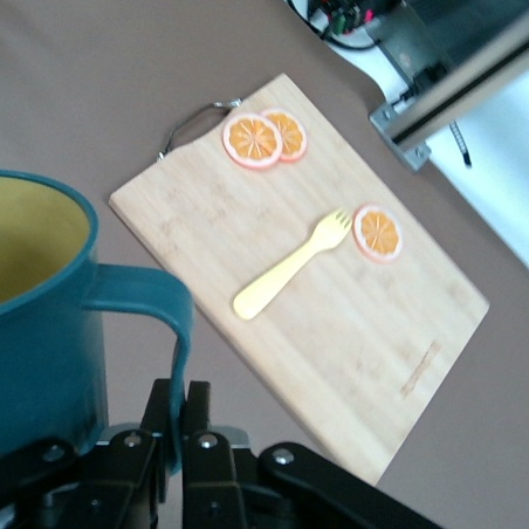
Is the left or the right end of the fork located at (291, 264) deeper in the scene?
Right.
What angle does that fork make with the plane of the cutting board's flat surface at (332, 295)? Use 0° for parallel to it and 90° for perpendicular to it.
0°.
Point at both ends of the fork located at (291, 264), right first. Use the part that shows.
(349, 214) and (235, 312)
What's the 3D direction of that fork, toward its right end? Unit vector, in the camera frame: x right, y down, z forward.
x=0.67, y=-0.56, z=0.48
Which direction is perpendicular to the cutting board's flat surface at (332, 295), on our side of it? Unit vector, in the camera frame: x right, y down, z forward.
x=0.42, y=-0.25, z=-0.87
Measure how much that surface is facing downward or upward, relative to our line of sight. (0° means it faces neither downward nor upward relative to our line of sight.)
13° up.
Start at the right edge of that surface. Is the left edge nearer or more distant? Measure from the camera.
Nearer.
